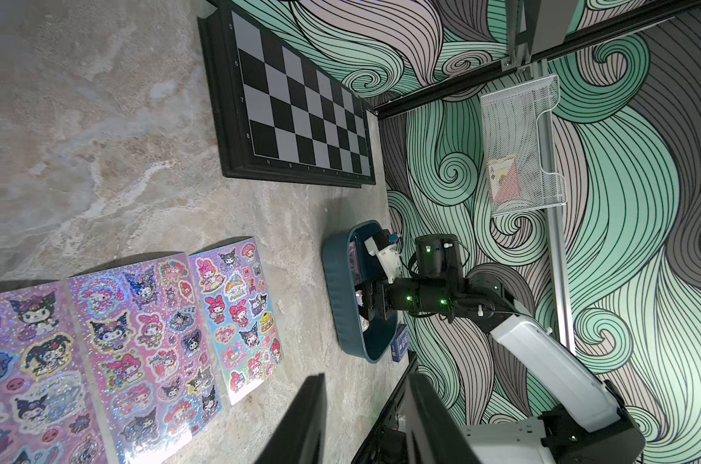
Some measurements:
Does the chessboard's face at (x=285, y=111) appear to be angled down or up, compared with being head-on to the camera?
up
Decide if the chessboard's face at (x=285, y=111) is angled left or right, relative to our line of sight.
right
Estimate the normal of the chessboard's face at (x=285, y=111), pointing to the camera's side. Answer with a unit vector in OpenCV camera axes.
(0.84, -0.11, -0.53)
